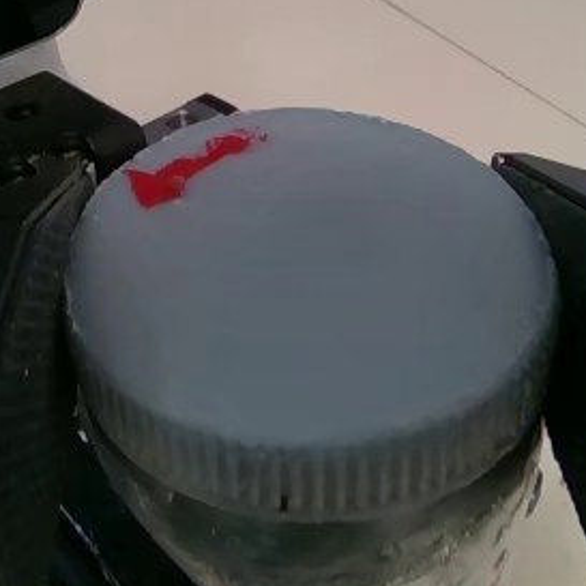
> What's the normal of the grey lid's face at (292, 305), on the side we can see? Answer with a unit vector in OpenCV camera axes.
x=0.00, y=-0.64, z=-0.77
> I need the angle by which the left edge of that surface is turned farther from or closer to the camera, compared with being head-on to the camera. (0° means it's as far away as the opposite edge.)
0 degrees
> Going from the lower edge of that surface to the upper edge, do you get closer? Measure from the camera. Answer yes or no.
no
